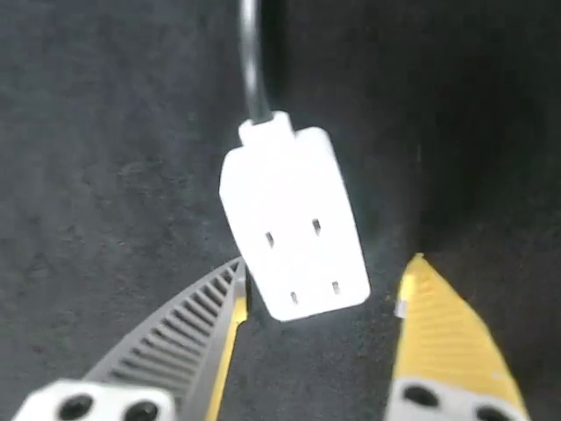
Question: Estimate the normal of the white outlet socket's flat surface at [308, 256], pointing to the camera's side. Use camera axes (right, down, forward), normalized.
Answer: x=0.06, y=0.52, z=-0.85

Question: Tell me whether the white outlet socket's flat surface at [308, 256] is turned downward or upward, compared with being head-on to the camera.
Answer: Down

